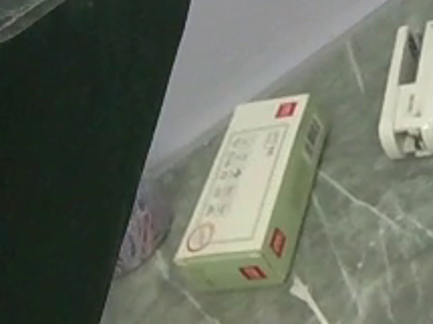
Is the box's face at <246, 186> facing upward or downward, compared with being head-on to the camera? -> upward
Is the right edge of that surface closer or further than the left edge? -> closer
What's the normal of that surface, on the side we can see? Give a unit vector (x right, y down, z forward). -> x=-0.46, y=-0.62, z=-0.63
